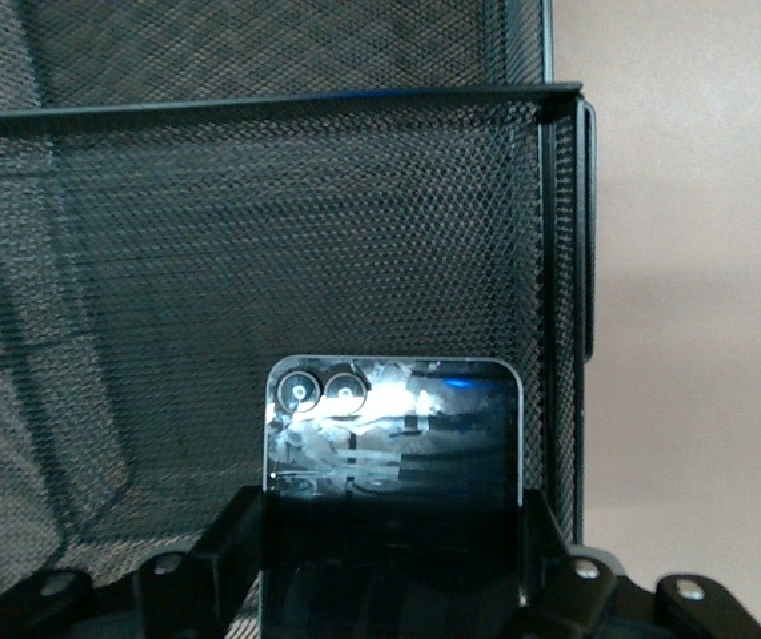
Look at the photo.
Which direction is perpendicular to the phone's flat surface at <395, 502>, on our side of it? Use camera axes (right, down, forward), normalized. [-0.13, -0.03, -0.99]
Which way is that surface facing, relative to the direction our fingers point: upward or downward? Upward
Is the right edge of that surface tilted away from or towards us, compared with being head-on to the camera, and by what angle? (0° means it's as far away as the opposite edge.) 6° towards us
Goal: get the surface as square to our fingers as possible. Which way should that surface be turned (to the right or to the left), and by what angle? Turn it 3° to the right
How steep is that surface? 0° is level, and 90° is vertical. 17°
